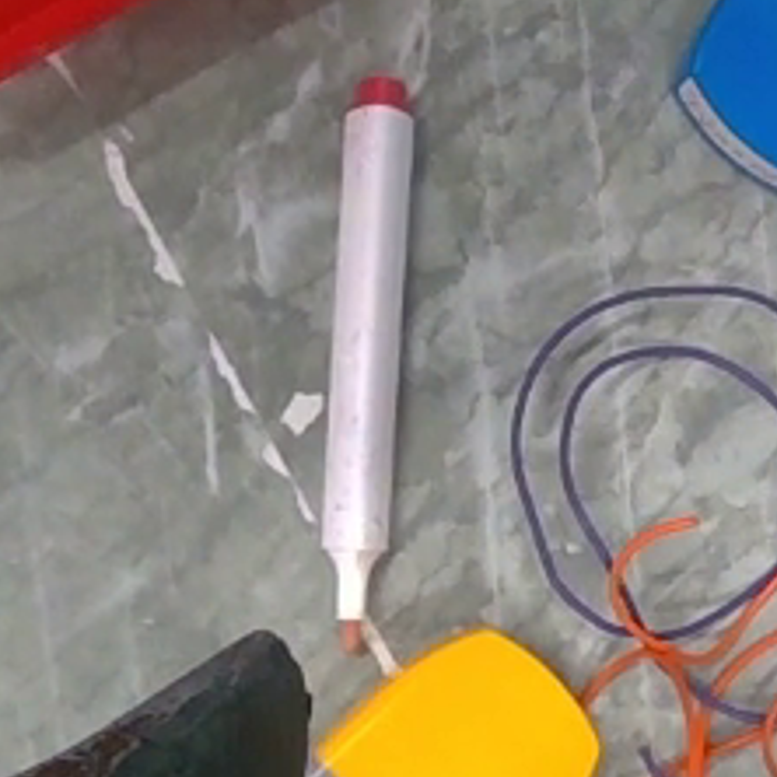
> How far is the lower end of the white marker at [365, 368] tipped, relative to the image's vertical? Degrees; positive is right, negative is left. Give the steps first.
Ends: lower [349, 652]; upper [382, 77]
Result: -3
